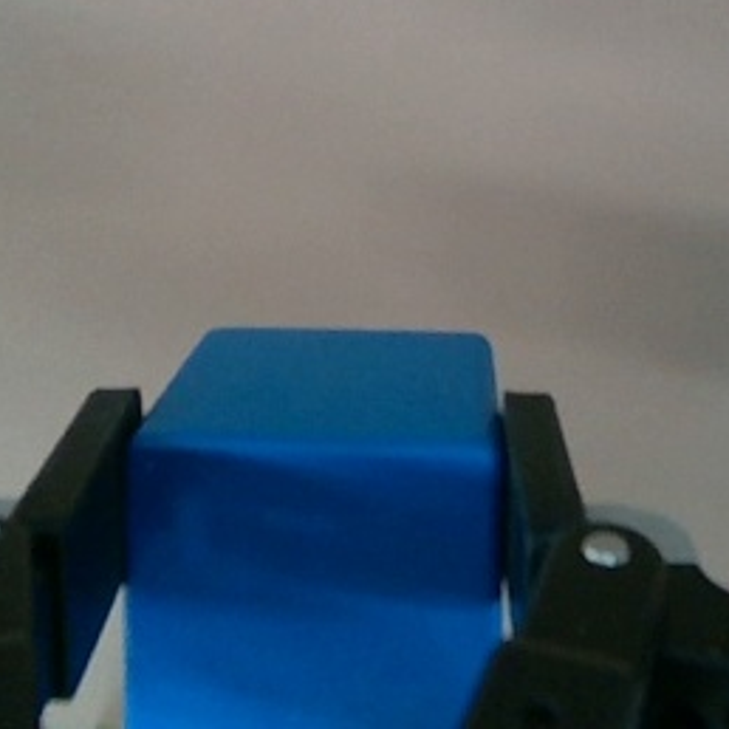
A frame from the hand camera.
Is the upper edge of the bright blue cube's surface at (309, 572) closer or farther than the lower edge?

Closer

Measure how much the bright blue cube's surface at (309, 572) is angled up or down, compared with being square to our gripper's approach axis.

Up by 6°

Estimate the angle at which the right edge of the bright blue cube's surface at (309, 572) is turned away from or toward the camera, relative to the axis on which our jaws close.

Toward by 4°

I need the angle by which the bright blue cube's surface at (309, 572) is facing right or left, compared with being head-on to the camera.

Left by 9°

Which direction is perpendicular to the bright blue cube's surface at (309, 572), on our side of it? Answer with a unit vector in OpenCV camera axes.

[-0.09, 0.29, -0.95]

